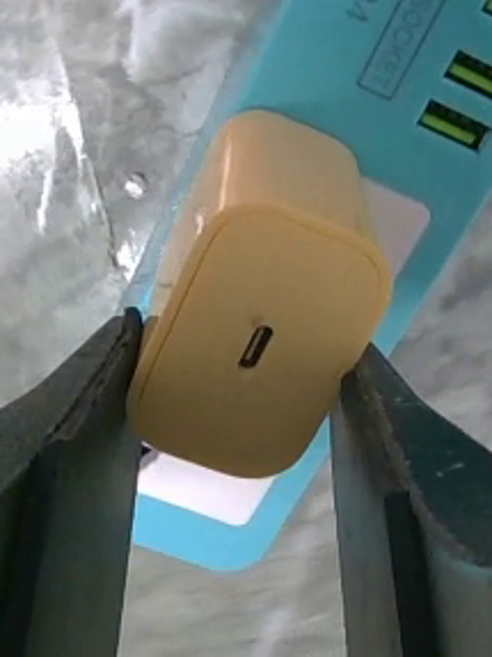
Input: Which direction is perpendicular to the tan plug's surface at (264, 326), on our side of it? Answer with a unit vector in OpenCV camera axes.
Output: x=0.00, y=0.50, z=-0.87
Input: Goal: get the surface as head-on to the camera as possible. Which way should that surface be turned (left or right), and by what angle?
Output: turn it left by 1 degree
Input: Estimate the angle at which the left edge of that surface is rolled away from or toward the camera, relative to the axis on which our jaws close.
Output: toward by 3 degrees
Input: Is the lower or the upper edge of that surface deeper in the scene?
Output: lower
